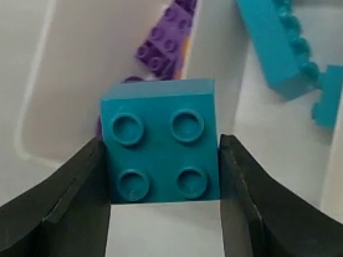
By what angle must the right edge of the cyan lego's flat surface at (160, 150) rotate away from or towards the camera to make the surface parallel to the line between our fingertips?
turn it 1 degree away from the camera
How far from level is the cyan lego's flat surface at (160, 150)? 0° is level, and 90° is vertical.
40 degrees
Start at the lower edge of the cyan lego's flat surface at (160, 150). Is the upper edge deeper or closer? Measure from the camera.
closer
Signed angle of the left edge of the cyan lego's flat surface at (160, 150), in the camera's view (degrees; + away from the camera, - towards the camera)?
4
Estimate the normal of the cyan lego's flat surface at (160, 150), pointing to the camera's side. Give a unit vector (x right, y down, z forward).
[-0.04, 0.24, -0.97]
